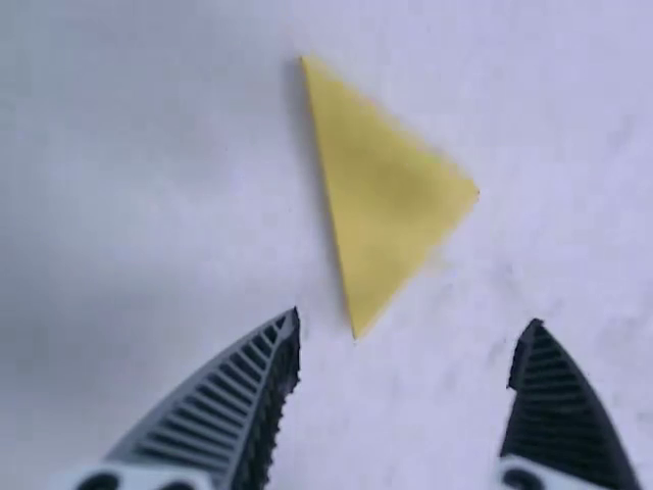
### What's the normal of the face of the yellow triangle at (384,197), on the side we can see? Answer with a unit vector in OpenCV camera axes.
x=0.00, y=0.37, z=-0.93

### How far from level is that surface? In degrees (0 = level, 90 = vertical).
1°

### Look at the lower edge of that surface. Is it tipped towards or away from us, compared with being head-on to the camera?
away from us

